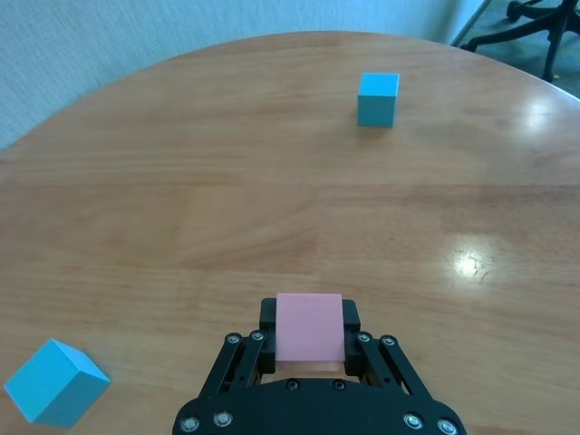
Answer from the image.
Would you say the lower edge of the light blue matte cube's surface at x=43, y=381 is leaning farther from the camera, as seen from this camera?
No.
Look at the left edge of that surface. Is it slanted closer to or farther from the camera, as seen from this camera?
Farther.
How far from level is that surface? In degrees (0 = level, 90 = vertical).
1 degree.
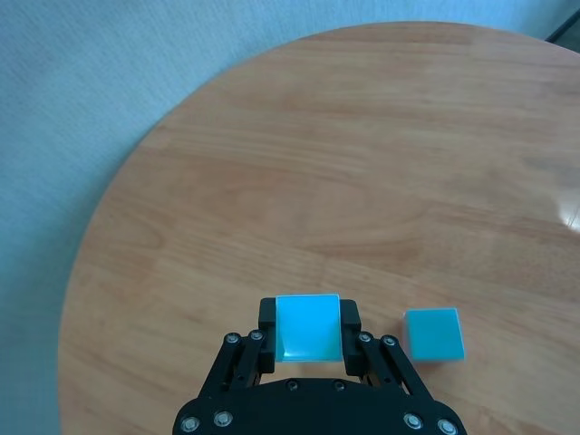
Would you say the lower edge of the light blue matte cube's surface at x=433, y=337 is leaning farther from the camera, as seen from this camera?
No.
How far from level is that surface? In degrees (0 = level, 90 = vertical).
1 degree.
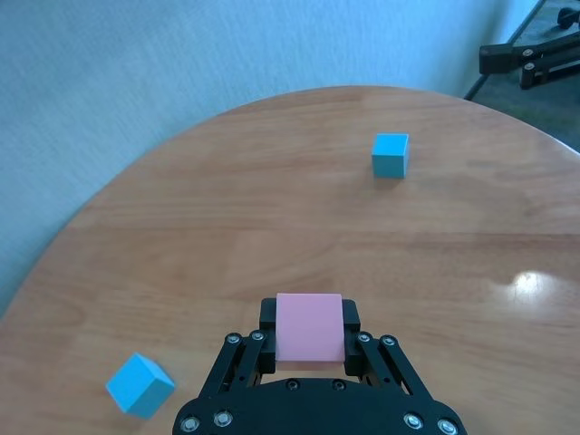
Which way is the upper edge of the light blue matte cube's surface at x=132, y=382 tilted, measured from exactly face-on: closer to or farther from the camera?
Farther.
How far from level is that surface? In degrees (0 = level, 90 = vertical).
1 degree.
